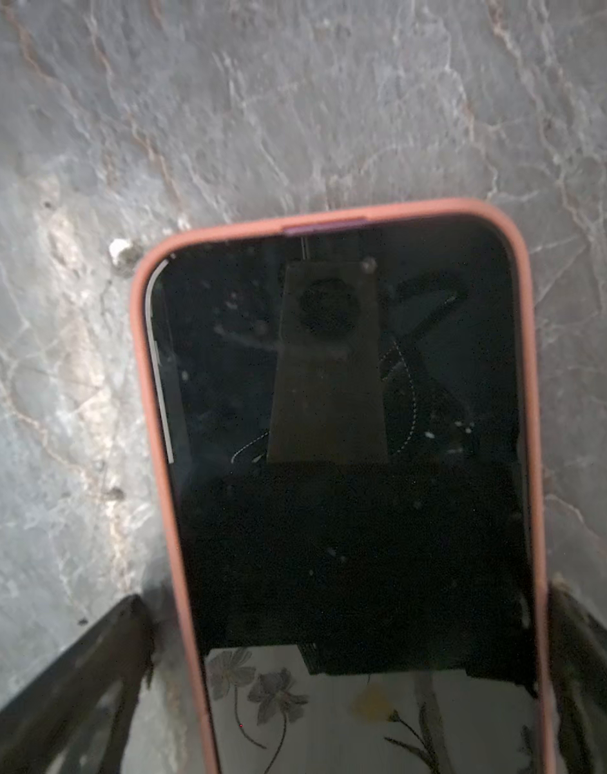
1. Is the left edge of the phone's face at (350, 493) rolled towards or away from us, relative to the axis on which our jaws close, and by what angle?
2 deg towards us
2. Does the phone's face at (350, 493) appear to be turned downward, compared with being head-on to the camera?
yes
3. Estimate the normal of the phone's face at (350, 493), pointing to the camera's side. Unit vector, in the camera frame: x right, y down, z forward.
(-0.04, 0.17, -0.99)
